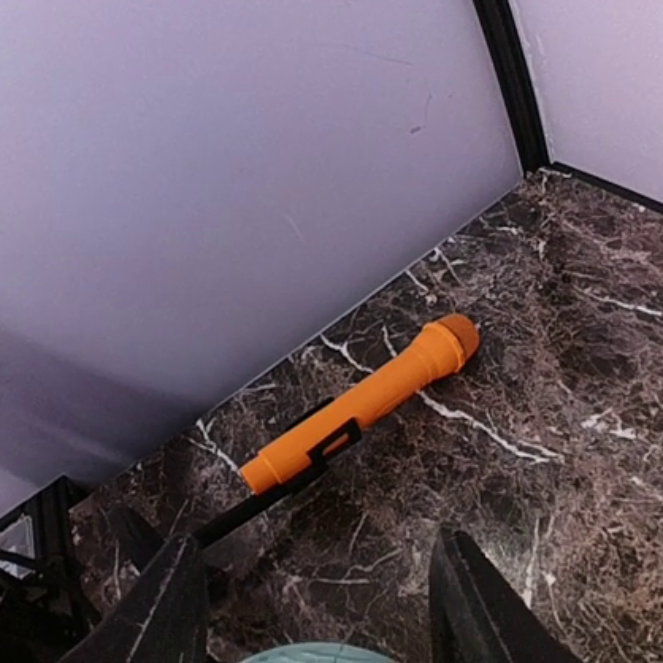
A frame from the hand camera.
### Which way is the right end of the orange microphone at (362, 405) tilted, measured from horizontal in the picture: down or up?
Up

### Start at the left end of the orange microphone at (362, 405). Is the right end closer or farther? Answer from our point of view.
Farther

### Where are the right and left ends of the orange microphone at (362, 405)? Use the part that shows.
(475, 326) and (245, 480)

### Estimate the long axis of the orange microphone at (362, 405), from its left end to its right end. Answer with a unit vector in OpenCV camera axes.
x=0.81, y=-0.49, z=0.33

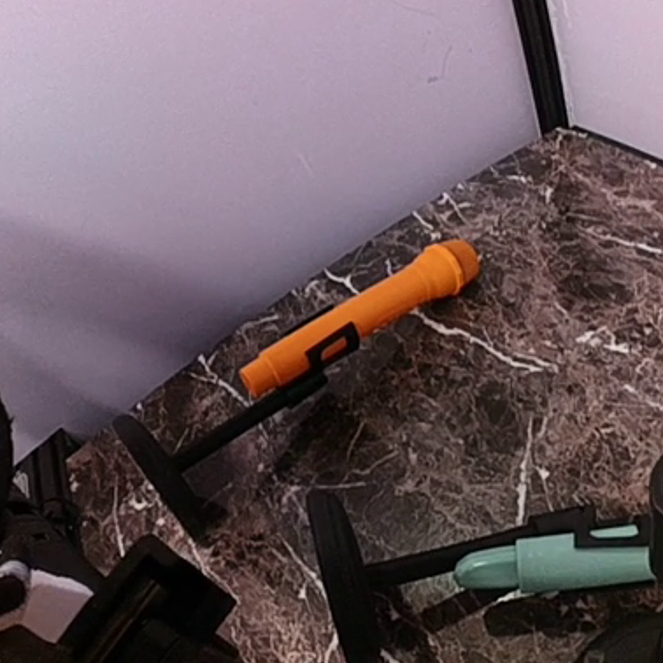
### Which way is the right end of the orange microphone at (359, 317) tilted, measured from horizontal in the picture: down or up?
Up

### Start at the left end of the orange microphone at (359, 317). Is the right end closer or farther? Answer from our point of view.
Farther

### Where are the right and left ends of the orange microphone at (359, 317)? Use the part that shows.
(475, 252) and (245, 385)

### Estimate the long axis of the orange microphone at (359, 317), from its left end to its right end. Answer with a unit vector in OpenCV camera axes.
x=0.82, y=-0.47, z=0.33

